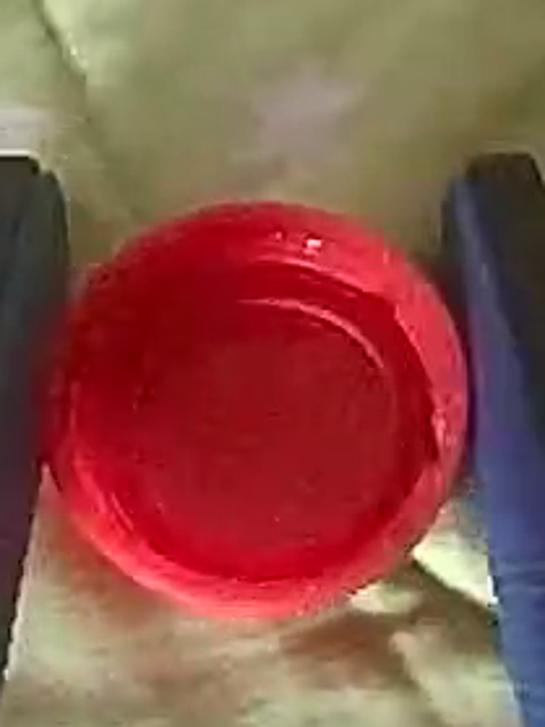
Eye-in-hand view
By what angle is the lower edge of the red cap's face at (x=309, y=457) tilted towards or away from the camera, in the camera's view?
0 degrees
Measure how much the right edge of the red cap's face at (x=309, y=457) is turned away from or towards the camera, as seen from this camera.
Away from the camera by 6 degrees
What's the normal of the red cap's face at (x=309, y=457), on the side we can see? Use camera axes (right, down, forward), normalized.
x=0.08, y=-0.05, z=-1.00
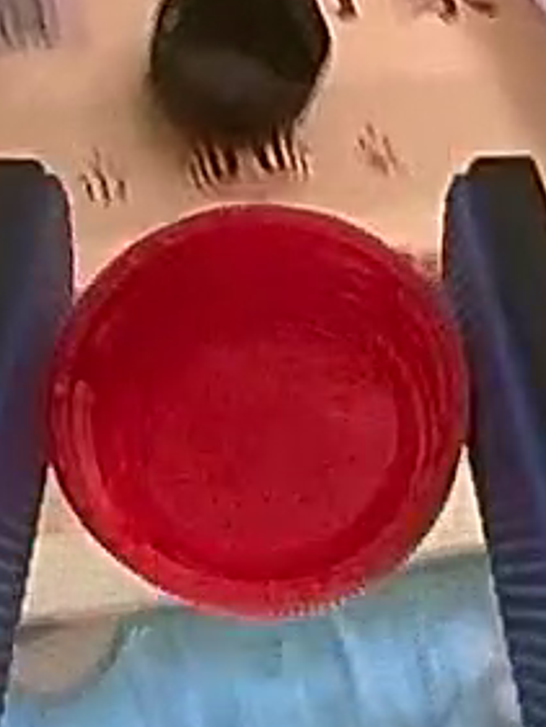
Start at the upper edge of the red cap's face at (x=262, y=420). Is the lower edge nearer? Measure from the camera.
Yes
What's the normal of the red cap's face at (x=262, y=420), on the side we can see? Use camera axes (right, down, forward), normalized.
x=0.02, y=-0.19, z=-0.98
